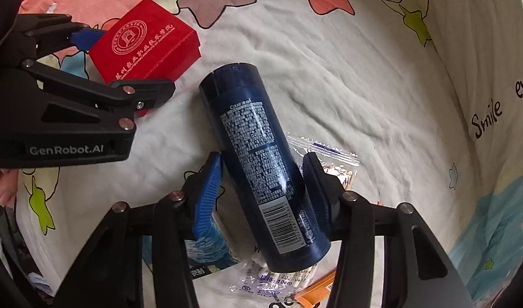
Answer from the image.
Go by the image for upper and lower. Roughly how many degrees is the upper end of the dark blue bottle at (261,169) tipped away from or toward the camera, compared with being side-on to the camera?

Away from the camera by 3°.

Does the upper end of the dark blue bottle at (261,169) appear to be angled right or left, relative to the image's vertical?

Left.

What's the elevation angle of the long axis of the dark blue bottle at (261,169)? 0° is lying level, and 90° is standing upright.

6°.

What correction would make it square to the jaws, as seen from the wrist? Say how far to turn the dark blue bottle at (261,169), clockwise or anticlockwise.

Turn it clockwise by 25°.

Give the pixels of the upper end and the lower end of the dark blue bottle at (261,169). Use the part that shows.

(224,65) and (303,269)

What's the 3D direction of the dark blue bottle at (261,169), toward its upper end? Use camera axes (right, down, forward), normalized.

x=-0.35, y=-0.93, z=0.11

